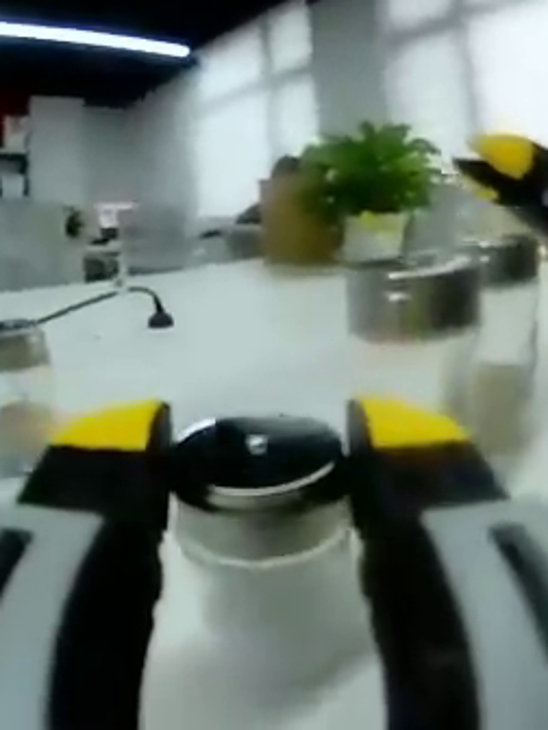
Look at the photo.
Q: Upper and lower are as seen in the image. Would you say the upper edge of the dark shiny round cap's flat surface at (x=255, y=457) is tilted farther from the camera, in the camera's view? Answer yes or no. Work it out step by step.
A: Normal (right, down, forward): x=-0.05, y=-0.88, z=-0.47
Result: yes
